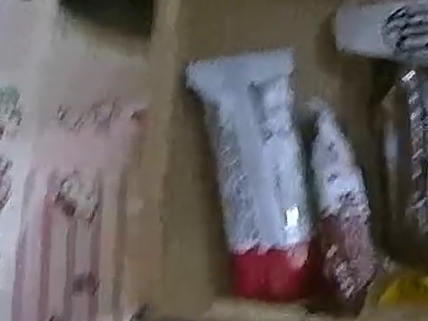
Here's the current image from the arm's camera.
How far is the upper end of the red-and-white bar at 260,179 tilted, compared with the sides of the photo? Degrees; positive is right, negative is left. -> -8
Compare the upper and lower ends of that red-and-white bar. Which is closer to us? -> lower
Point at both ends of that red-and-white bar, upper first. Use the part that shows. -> 244,53 and 277,305
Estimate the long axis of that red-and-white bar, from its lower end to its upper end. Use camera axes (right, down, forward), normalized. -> [-0.11, -0.95, 0.28]
